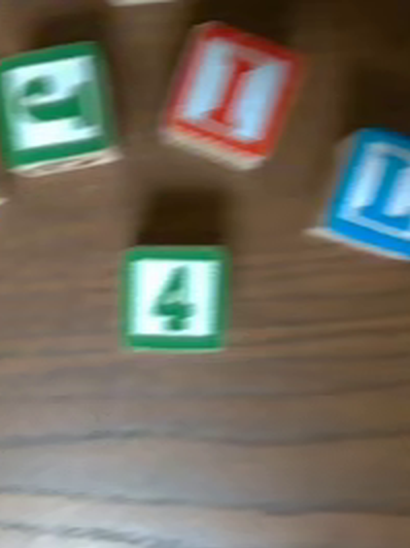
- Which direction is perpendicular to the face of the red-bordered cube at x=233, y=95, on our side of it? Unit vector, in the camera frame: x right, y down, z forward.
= (0.03, 0.06, -1.00)
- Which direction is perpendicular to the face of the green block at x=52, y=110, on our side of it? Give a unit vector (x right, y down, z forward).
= (0.03, 0.06, -1.00)
